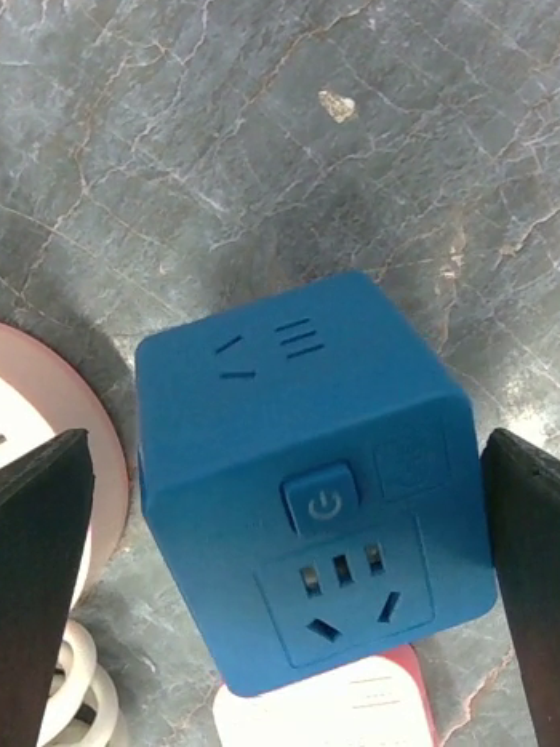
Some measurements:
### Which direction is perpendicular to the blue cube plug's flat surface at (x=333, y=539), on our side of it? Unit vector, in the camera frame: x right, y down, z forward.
x=0.17, y=0.37, z=-0.91

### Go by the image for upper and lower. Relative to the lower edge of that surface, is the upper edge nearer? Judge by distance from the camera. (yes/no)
yes

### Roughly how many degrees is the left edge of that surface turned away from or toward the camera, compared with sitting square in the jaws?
toward the camera by 11°

